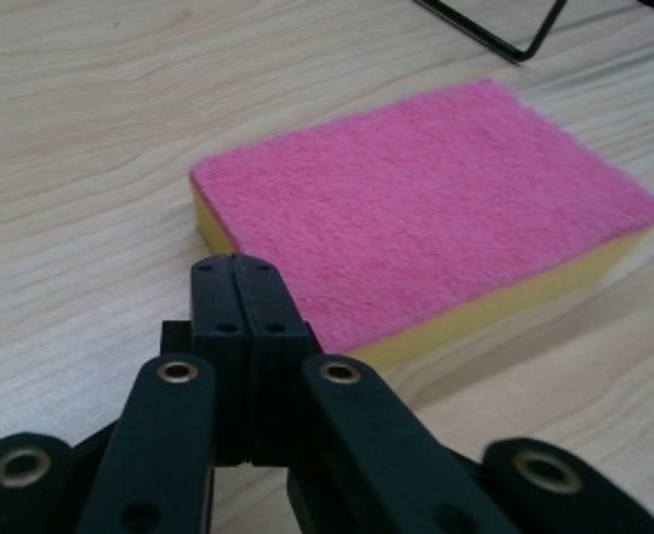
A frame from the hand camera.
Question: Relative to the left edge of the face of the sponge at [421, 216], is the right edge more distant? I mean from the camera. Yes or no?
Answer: Yes

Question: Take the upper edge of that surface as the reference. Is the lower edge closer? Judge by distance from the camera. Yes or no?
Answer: Yes

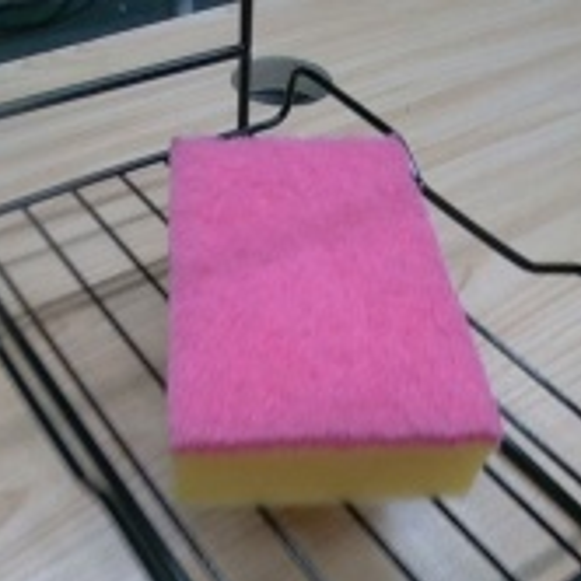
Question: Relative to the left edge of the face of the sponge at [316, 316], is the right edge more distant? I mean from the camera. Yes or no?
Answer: Yes

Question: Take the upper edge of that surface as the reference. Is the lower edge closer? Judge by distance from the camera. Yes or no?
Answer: Yes

